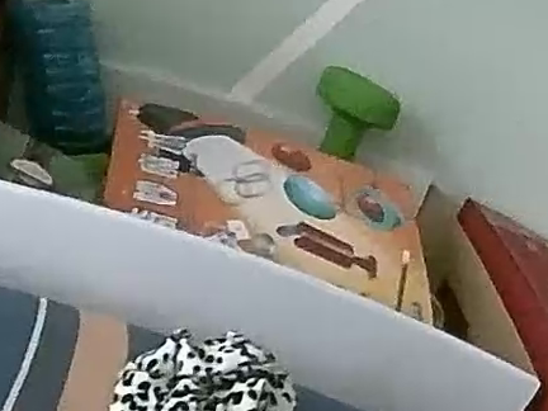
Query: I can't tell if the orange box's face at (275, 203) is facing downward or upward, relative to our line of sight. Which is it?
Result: Upward
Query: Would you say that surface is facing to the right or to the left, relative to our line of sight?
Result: To the right
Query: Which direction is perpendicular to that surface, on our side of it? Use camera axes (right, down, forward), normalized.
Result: x=0.33, y=-0.71, z=-0.62
